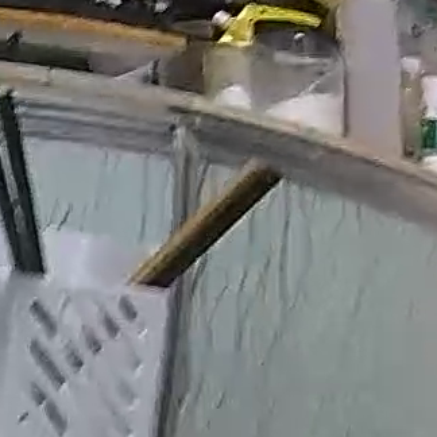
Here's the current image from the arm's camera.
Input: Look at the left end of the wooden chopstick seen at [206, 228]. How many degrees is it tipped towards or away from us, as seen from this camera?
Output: 6 degrees away from us
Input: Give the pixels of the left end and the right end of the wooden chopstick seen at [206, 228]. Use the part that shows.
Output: [138, 291] and [273, 165]
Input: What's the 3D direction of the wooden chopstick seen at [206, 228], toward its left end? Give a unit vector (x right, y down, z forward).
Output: x=-0.73, y=0.68, z=0.08
